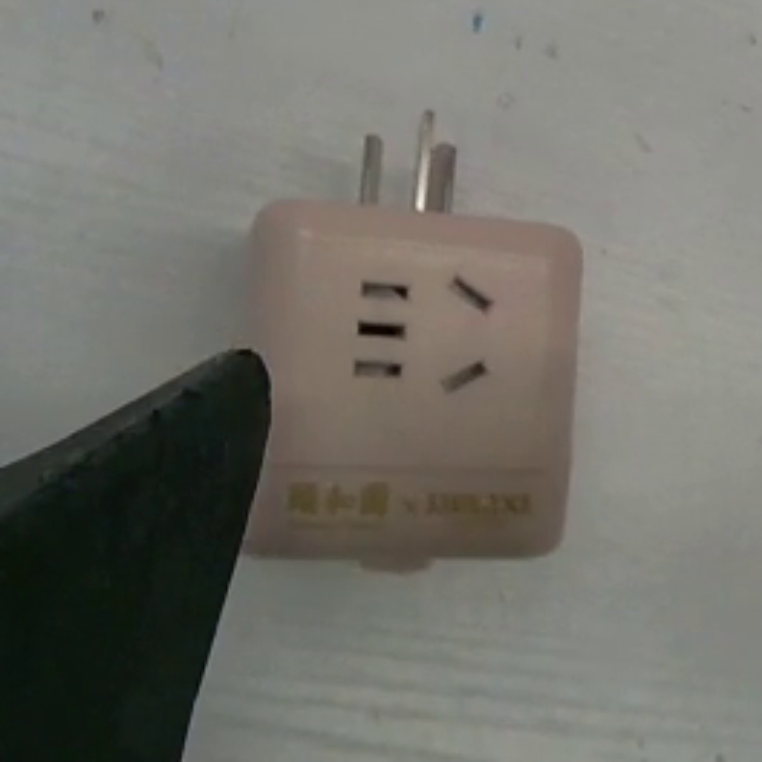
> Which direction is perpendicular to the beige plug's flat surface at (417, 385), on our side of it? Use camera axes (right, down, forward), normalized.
(0.16, 0.01, -0.99)
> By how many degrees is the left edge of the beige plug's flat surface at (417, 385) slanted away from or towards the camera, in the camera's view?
11° towards
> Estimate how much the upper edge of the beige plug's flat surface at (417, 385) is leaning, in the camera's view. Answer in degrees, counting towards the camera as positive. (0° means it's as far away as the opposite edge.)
1
